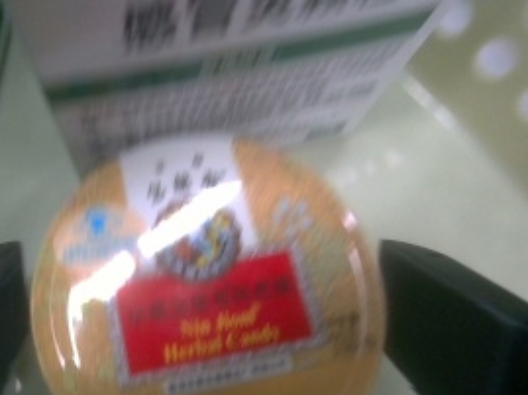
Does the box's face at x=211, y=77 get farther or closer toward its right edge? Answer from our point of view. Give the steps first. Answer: Normal (right, down, forward): x=0.31, y=0.90, z=-0.31
Result: Farther
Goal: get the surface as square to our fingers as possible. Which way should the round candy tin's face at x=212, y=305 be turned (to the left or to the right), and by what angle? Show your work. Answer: Normal (right, down, forward): x=0.24, y=-0.35, z=-0.91
Fingers: x=-0.23, y=-0.22, z=0.95
Result: 0°
